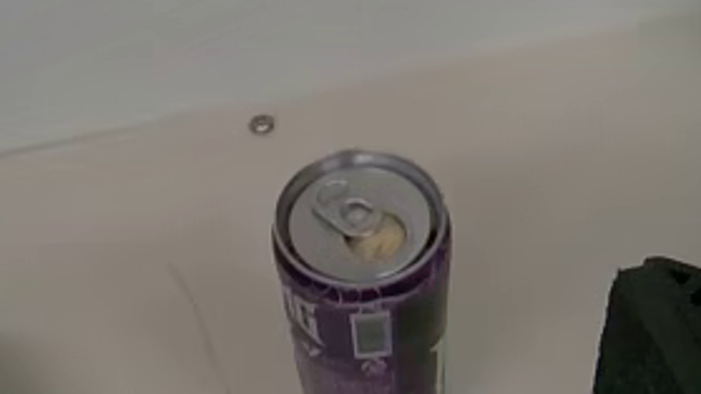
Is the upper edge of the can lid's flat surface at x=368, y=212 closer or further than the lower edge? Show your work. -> Normal (right, down, forward): (-0.02, -0.56, -0.83)
Result: Further
